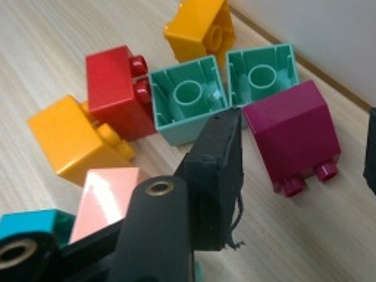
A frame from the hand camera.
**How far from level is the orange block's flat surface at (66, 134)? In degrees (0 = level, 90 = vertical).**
1 degree

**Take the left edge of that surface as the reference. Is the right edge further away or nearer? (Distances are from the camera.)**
nearer

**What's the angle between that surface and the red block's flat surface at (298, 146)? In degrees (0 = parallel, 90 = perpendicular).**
51 degrees

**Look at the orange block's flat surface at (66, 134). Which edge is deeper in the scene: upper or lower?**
upper

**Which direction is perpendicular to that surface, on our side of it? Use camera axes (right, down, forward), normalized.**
[-0.28, -0.39, -0.88]

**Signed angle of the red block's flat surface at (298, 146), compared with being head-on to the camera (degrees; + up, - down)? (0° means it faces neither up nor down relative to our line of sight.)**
-27

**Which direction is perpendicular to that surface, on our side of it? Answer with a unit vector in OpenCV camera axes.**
[-0.01, 0.42, -0.91]

